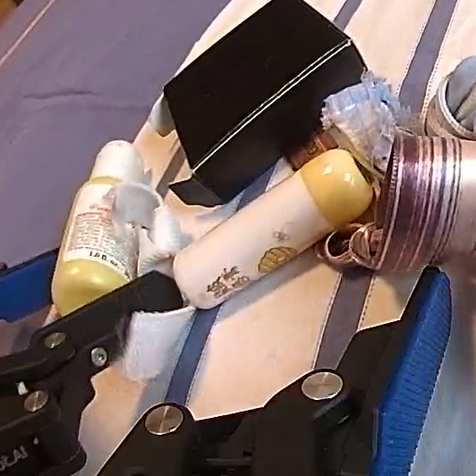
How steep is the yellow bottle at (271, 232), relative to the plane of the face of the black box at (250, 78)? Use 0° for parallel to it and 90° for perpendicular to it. 2°.
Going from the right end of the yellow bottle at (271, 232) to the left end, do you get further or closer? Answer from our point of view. Further.
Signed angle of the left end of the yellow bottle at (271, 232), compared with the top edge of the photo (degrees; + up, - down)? -33
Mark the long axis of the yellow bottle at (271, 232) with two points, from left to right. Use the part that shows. (182, 292) and (363, 173)
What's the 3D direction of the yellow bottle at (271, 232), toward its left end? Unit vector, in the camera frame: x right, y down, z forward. (-0.77, 0.50, 0.39)
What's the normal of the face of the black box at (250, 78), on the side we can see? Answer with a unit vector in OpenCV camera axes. (-0.60, -0.49, -0.63)
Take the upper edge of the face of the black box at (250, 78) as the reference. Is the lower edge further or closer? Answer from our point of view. Closer.
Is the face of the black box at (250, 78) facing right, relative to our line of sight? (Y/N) N
